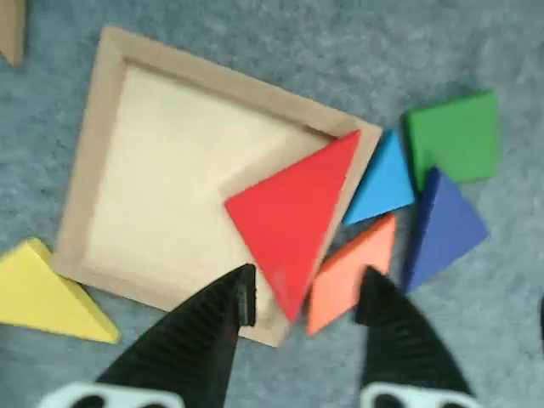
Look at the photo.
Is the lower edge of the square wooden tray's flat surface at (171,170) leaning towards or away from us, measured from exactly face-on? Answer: away from us
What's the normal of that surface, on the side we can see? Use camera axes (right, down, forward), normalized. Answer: [-0.04, 0.33, -0.94]
